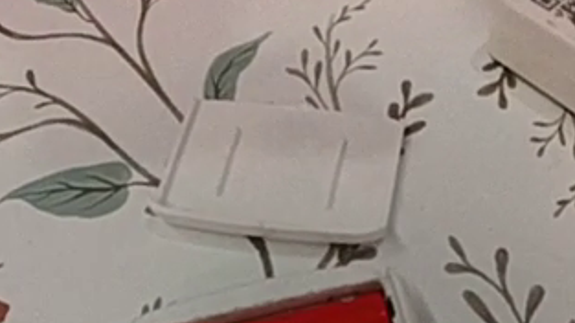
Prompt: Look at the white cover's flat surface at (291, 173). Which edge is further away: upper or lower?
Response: upper

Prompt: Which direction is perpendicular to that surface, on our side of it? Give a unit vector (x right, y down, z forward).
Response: x=-0.09, y=-0.61, z=-0.78

